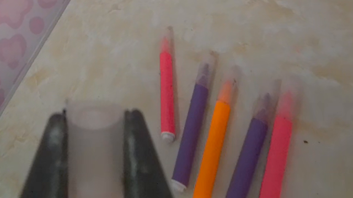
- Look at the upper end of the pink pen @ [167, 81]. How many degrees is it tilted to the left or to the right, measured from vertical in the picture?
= left by 1 degree
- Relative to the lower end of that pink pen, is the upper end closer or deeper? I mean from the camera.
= deeper
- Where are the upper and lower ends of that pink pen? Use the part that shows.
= [166, 27] and [168, 142]
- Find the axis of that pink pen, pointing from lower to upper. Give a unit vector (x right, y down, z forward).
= x=0.01, y=-0.87, z=0.50
